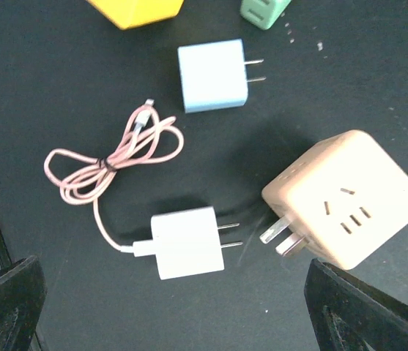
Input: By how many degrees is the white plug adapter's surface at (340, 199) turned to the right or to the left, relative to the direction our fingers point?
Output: to the left by 4°
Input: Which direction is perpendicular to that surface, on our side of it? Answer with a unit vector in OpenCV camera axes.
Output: (0.02, -0.05, -1.00)
